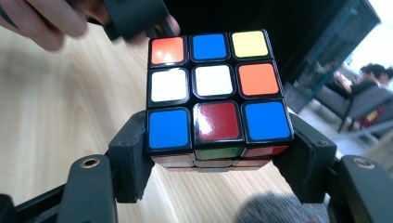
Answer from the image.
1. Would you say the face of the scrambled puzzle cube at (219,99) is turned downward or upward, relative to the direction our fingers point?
Upward
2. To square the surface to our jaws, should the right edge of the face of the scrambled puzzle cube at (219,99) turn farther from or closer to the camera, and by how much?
Turn it farther from the camera by 4°
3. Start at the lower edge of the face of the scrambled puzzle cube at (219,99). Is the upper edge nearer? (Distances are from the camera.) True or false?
False
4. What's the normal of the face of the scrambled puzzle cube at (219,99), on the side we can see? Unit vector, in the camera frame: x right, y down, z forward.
[-0.06, -0.39, -0.92]
